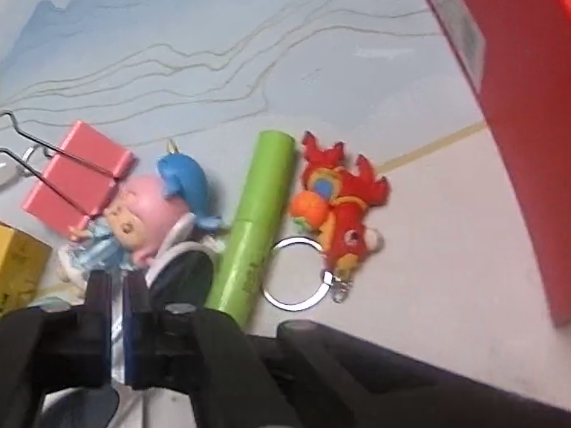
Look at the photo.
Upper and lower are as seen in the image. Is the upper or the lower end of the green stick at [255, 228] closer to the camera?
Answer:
lower
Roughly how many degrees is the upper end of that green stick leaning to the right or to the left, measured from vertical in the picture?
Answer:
16° right
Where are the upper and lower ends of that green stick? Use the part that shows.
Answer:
[281, 131] and [225, 323]
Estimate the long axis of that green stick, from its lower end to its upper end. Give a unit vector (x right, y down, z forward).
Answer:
[0.24, -0.92, 0.31]
